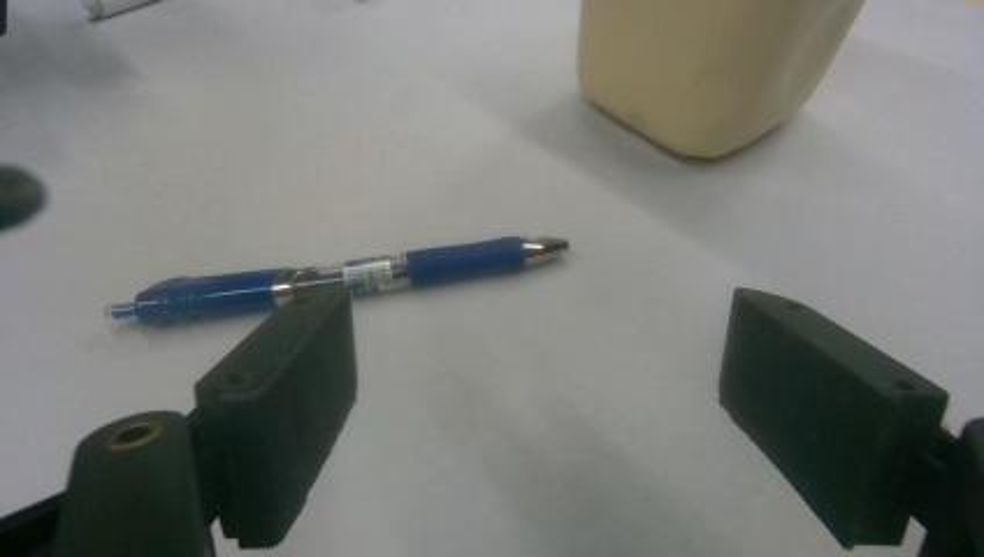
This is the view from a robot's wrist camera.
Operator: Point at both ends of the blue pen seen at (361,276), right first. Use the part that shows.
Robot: (568,247) and (107,310)
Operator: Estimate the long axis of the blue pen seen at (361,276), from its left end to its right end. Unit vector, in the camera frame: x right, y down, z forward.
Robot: x=0.99, y=-0.14, z=0.09
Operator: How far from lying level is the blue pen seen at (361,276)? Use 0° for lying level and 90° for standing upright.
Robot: 0 deg
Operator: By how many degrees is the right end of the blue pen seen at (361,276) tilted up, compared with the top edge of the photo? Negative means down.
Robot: 8
